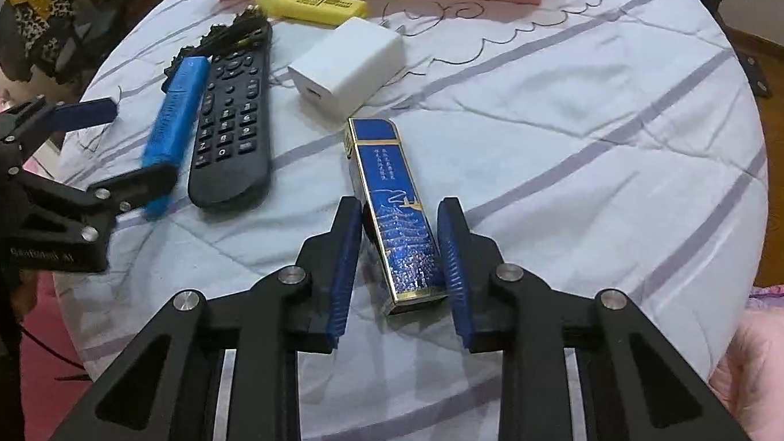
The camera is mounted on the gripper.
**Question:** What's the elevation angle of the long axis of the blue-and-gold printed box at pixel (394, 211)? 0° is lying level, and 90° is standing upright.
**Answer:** 1 degree

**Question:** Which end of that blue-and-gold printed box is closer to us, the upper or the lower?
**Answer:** Lower

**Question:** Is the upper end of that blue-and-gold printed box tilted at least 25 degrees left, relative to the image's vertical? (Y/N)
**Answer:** N

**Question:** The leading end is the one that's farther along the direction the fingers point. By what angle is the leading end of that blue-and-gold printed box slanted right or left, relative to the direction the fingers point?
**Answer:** 18 degrees left

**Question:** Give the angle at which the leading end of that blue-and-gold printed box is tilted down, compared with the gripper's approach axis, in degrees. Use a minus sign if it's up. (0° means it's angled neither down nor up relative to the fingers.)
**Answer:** -32

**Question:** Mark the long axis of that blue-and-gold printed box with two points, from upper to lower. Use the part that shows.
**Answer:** (365, 114) and (423, 306)

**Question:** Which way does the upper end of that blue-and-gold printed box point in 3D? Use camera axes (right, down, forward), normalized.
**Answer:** (-0.25, -0.86, 0.44)

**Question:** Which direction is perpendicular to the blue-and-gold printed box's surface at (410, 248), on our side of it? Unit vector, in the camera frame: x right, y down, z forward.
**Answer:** (0.13, -0.43, -0.89)

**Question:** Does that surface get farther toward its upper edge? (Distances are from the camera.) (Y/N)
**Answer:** Y

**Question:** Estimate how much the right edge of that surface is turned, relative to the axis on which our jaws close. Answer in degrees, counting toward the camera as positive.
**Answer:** -8

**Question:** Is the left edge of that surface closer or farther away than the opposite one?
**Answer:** Closer

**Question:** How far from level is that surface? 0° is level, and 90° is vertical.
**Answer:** 18 degrees

